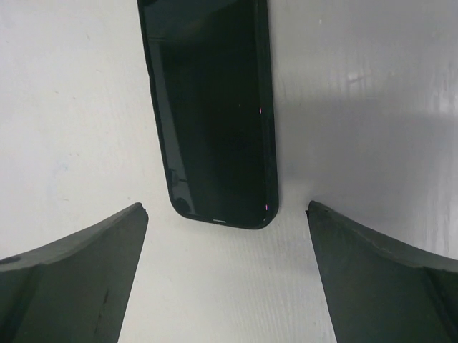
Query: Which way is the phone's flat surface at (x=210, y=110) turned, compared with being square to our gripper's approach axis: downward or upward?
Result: Upward
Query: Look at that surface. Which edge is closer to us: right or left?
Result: The right edge
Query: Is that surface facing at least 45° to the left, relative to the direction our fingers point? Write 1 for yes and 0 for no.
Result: 0
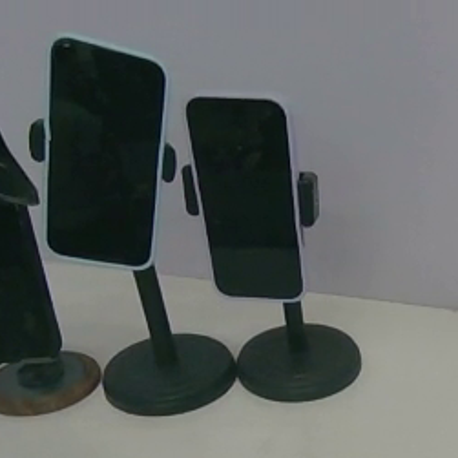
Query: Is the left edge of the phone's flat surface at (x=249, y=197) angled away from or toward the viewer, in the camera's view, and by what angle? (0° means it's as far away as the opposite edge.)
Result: Away from the viewer by 18°
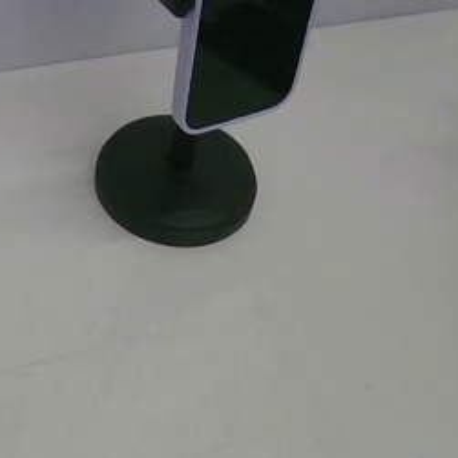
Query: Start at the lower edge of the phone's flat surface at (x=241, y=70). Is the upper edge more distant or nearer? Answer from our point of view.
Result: Nearer
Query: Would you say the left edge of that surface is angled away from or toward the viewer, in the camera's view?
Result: Toward the viewer
